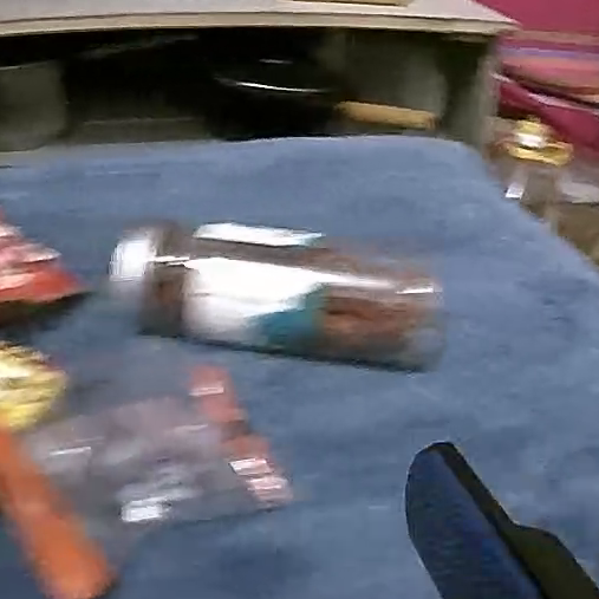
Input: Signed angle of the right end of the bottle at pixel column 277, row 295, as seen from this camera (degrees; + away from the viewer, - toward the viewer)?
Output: -2
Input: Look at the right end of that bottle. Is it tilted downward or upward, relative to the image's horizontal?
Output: Down.
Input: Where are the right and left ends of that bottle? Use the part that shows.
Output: column 443, row 323 and column 110, row 266
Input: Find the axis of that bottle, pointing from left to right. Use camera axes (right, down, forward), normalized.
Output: x=0.99, y=0.17, z=0.00
